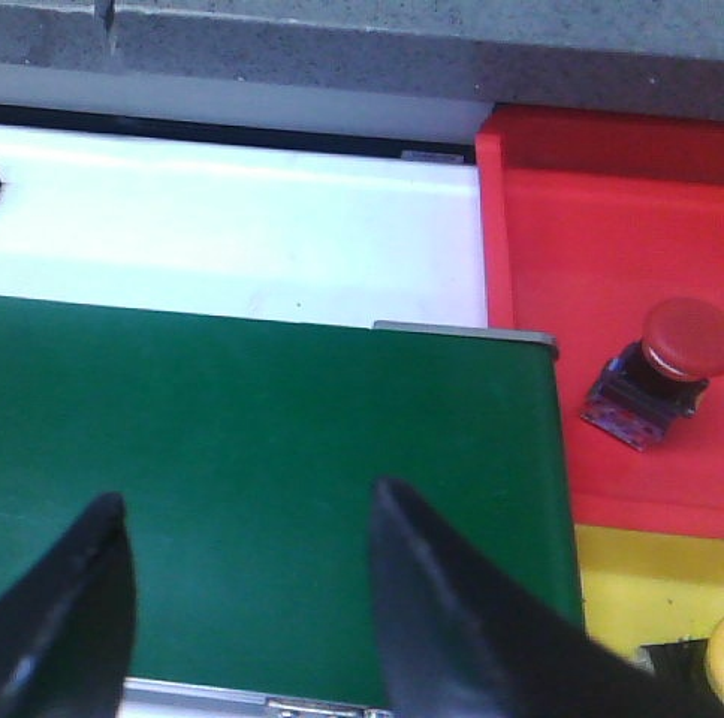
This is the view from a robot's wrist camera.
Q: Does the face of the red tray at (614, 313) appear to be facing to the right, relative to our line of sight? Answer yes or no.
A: yes
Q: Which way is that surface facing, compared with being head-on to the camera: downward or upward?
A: upward
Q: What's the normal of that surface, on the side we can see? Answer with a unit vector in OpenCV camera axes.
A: x=0.17, y=-0.51, z=-0.85
